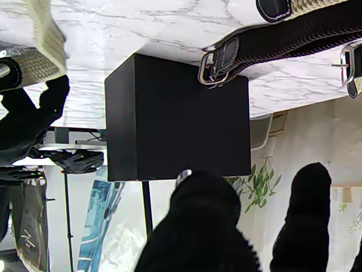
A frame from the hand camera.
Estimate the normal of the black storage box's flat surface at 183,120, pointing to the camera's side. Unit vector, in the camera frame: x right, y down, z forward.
[0.35, -0.06, -0.93]
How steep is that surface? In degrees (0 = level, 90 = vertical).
87°
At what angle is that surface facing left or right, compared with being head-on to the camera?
right by 21°
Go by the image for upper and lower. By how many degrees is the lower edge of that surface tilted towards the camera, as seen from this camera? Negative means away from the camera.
6
